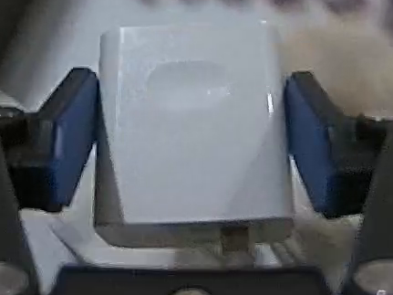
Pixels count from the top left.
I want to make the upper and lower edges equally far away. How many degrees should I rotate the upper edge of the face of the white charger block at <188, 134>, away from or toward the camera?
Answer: turn it toward the camera by 21°
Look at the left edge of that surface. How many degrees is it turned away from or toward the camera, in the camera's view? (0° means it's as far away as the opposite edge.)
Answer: away by 3°
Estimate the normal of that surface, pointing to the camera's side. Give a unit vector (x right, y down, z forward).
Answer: [-0.05, -0.33, -0.94]
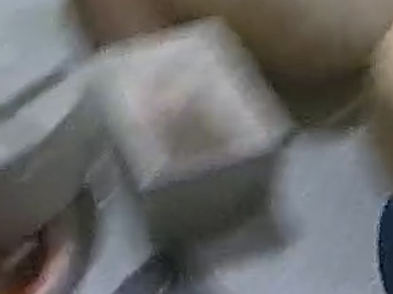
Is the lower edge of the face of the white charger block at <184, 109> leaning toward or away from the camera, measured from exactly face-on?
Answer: toward
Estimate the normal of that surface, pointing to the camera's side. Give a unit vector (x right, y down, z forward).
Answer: [0.04, -0.65, -0.76]
